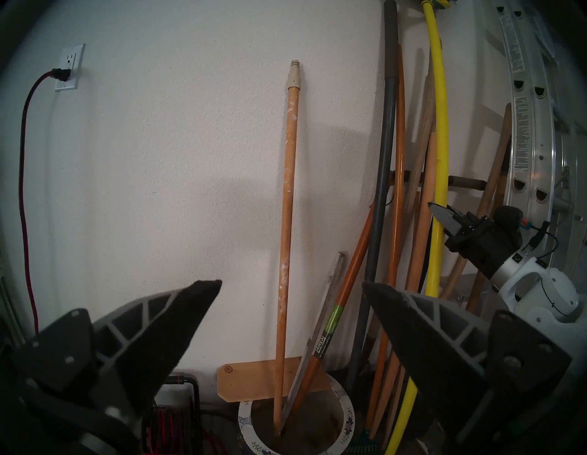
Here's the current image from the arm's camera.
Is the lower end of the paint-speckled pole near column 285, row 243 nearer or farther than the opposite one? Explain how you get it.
Ends: lower column 276, row 436; upper column 295, row 60
Axis, upper to lower (right, down, forward): x=-0.05, y=0.99, z=0.15
Result: farther
